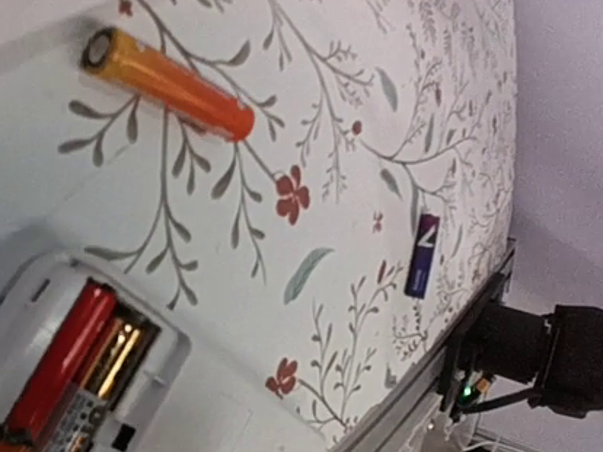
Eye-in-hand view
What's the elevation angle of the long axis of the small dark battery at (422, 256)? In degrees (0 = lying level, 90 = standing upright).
0 degrees
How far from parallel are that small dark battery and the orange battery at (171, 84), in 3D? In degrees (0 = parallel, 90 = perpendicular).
88 degrees
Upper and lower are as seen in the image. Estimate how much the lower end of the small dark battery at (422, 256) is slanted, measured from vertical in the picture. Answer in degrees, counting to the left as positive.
11
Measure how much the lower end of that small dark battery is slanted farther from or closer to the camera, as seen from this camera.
4 degrees closer
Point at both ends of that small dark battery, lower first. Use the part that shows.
(414, 297) and (430, 214)
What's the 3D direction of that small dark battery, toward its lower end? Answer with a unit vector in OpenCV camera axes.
(-0.21, 0.98, -0.08)
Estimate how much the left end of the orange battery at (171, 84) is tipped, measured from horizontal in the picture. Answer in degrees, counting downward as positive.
-29
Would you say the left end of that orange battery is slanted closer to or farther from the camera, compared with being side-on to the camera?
closer
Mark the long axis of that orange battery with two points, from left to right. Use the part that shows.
(89, 41) and (251, 130)
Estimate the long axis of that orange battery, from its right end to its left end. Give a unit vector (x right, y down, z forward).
(-0.47, -0.21, -0.86)
